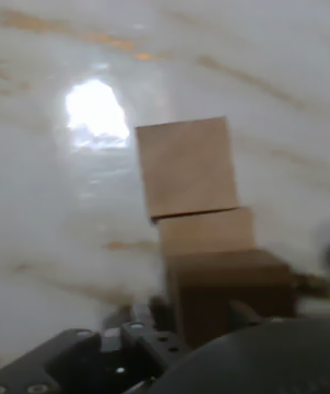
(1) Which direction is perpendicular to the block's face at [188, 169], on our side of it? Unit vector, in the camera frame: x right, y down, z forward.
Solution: x=0.06, y=0.02, z=-1.00
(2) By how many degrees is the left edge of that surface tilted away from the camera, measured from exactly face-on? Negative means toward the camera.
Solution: -6
